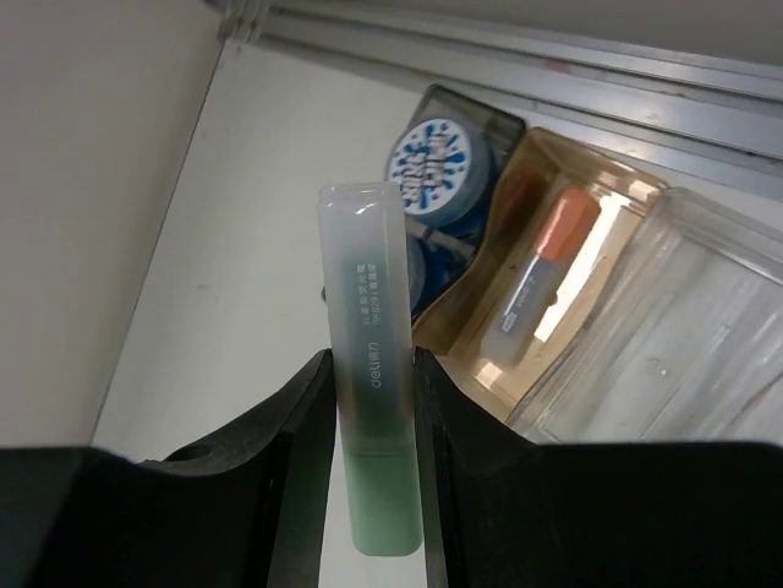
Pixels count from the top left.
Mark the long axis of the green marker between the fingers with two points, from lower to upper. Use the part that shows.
(387, 557) and (359, 183)

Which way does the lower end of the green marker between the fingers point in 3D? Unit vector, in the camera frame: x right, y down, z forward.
[0.06, 0.98, 0.20]

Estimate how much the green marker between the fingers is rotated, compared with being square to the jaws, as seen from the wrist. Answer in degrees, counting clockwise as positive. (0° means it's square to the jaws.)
-3

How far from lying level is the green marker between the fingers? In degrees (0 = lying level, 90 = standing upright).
17°

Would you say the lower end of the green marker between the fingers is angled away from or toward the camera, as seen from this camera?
away

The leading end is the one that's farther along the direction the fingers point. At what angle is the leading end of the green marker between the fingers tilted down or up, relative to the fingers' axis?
up by 52°

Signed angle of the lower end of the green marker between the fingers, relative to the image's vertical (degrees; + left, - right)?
-4

